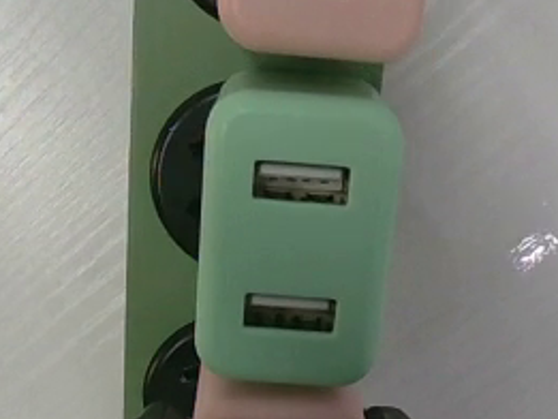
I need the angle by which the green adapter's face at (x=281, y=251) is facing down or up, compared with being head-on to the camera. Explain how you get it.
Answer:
Normal (right, down, forward): x=-0.05, y=0.22, z=-0.97
Result: 15° down
